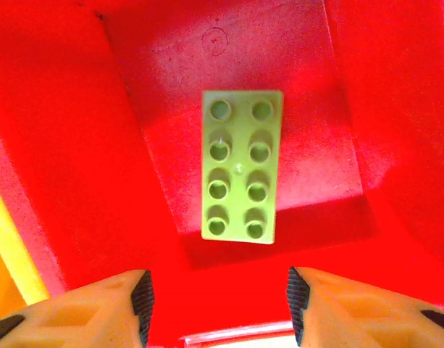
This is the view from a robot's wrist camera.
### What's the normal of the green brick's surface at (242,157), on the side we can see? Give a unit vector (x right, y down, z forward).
x=-0.16, y=0.28, z=-0.95

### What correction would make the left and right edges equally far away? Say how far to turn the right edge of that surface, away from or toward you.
Turn it away from me by 5 degrees

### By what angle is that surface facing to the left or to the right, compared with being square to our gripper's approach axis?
Left by 11 degrees

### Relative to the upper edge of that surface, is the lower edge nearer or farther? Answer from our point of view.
Farther

